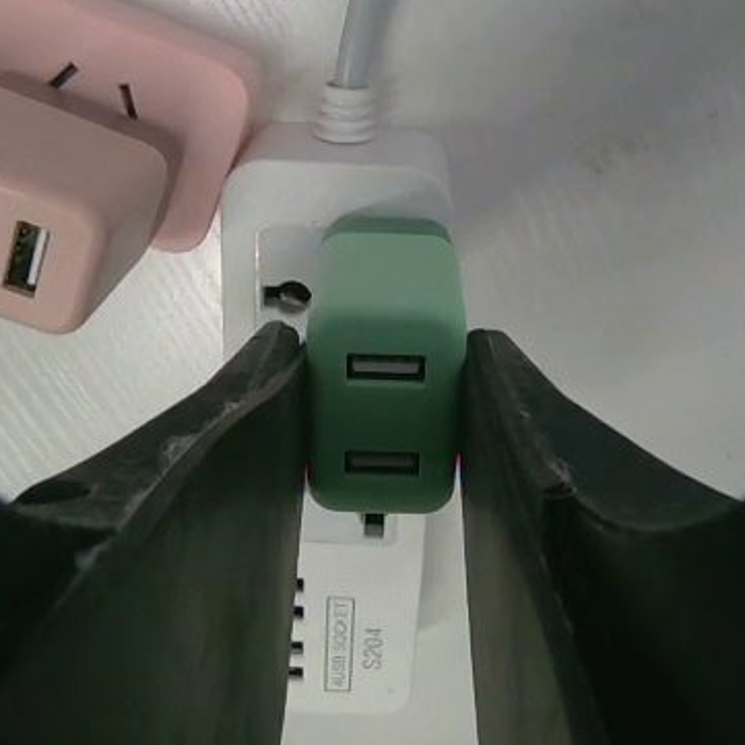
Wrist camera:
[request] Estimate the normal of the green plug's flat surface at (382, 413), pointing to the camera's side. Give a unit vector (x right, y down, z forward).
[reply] x=0.04, y=0.34, z=-0.94
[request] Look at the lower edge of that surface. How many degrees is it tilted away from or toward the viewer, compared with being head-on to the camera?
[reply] 22° away from the viewer
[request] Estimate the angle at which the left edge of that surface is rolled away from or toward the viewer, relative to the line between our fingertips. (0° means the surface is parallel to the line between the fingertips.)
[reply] 4° toward the viewer
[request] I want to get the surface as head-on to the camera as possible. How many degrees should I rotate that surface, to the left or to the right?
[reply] turn it 3° to the left
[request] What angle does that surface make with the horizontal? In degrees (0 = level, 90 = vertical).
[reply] 11°
